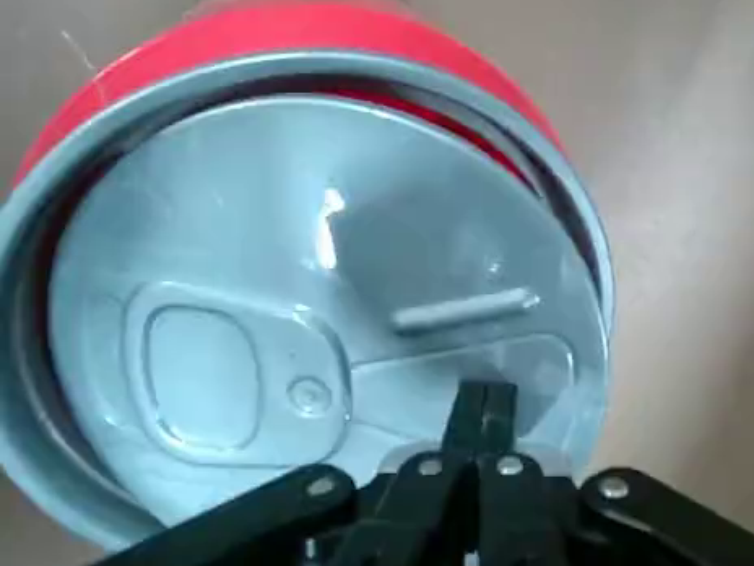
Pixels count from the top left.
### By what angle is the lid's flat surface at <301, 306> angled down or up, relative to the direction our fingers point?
Down by 11°.

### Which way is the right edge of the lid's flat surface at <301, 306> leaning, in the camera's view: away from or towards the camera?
Towards the camera.

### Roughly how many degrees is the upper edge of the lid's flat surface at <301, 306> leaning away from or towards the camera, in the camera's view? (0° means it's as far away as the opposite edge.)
Towards the camera by 27°.

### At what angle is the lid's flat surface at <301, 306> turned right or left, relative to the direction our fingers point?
Right by 8°.

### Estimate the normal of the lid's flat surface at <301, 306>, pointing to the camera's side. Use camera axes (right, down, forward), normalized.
x=-0.10, y=0.41, z=-0.91

